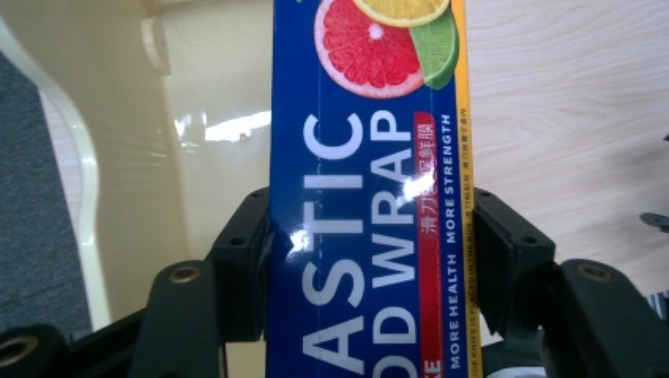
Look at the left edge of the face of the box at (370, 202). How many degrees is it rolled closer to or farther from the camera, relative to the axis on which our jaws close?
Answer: closer to the camera by 1°
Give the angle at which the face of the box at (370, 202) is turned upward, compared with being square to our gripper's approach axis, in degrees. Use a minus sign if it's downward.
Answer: 25
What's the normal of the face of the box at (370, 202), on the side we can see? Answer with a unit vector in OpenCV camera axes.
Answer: x=0.02, y=-0.13, z=-0.99
